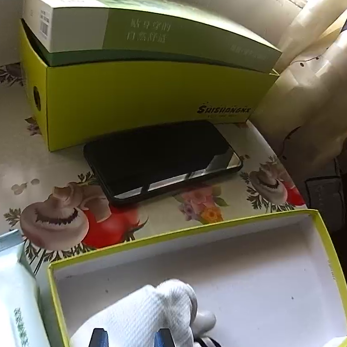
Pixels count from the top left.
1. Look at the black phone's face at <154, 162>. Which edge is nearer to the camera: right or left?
Left.
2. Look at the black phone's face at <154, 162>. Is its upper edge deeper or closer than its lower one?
Deeper.
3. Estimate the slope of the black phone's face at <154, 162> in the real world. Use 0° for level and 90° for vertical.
2°.
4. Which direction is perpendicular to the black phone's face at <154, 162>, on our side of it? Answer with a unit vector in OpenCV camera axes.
x=0.33, y=-0.57, z=-0.75
